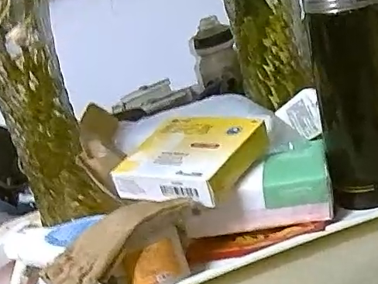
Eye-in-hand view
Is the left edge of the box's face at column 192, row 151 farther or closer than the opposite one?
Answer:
Farther
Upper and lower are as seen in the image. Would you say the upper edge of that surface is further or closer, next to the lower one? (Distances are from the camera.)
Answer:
Further
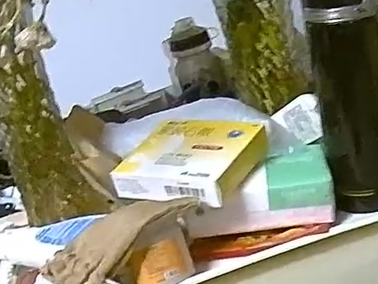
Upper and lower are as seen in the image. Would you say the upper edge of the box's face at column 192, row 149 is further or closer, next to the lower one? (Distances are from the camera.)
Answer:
Further
